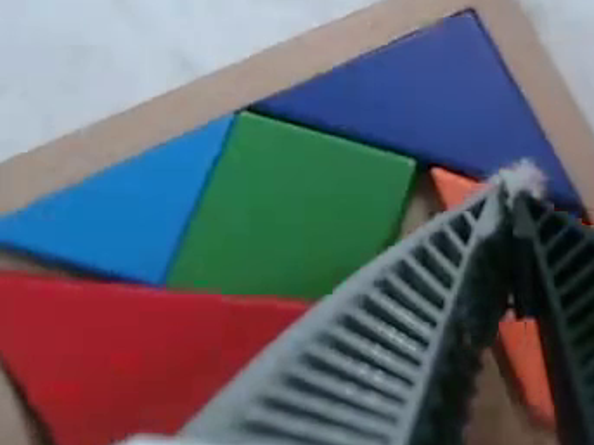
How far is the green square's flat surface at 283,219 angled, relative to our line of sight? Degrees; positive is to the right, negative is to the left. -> -10
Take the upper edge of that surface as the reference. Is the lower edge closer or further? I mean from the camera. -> closer
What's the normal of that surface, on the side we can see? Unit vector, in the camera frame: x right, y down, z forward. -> [-0.16, -0.22, -0.96]
